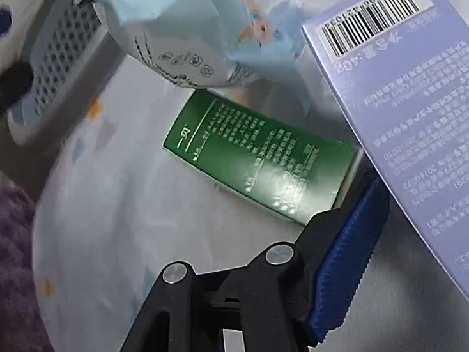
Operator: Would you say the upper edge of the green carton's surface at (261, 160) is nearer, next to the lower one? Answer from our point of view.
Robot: no
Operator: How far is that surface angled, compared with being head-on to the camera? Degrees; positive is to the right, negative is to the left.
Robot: -32
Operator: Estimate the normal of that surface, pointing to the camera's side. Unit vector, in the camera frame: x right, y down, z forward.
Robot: [-0.56, -0.26, -0.79]
